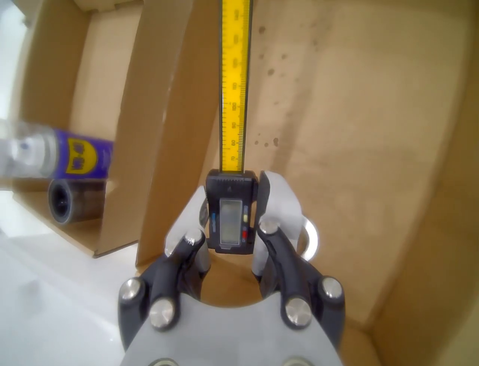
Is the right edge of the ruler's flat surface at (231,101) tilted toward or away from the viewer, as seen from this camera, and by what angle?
4 deg toward the viewer.

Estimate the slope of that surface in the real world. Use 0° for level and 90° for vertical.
28 deg.

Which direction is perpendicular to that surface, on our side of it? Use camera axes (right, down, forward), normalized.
x=-0.04, y=0.41, z=-0.91

